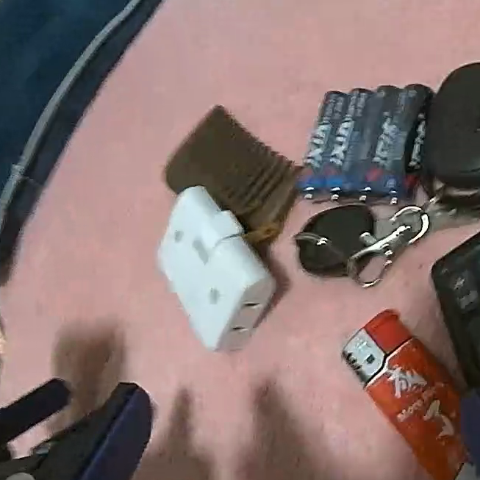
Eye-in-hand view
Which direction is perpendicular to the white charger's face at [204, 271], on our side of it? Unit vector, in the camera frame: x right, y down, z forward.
(-0.78, -0.10, -0.61)
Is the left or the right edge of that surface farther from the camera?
left
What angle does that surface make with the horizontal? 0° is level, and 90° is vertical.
13°
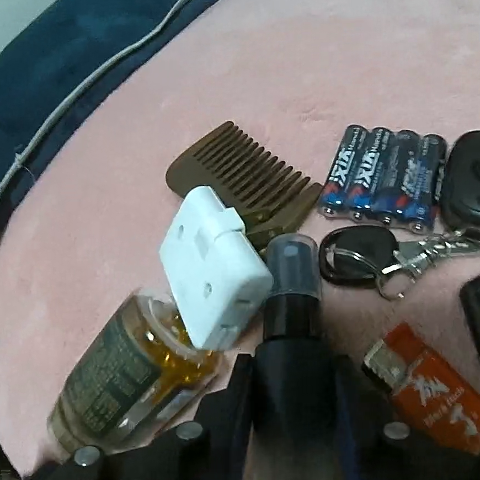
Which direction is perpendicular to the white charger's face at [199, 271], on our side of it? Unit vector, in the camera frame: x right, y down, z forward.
(-0.70, -0.31, -0.64)
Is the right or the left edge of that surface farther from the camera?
left
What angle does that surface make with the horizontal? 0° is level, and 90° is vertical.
17°
